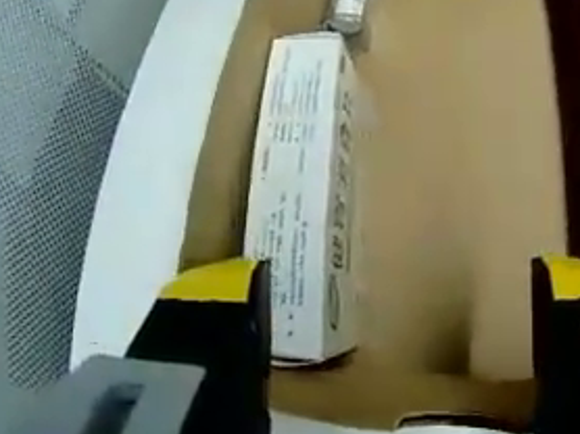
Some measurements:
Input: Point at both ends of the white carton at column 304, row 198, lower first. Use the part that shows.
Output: column 312, row 366 and column 307, row 29
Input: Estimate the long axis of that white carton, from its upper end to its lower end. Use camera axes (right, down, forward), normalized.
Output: (-0.01, 0.98, -0.18)
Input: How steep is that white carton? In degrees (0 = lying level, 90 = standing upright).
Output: 3 deg
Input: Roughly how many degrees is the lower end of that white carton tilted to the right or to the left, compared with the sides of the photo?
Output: 1 deg to the right
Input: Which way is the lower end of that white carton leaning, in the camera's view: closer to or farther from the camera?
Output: Closer to the camera
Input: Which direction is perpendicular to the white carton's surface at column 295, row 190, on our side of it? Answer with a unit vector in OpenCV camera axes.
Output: (-0.28, -0.21, -0.94)
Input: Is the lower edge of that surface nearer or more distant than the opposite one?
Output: Nearer
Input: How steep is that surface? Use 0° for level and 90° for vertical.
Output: 2 deg
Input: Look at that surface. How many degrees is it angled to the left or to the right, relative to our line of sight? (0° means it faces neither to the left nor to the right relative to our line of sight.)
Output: 16 deg to the left
